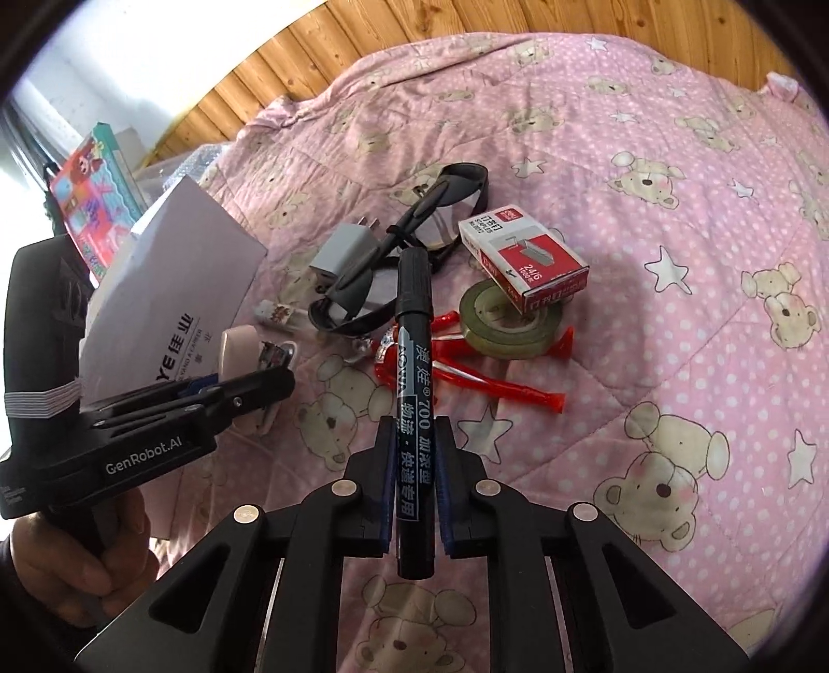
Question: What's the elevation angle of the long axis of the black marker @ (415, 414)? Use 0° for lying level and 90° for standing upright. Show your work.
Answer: Ends: upper (415, 247); lower (414, 579)
Axis, lower to upper (right, down, forward): (0.00, -0.91, 0.42)
Up: (-0.39, -0.44, -0.81)
Result: 3 degrees

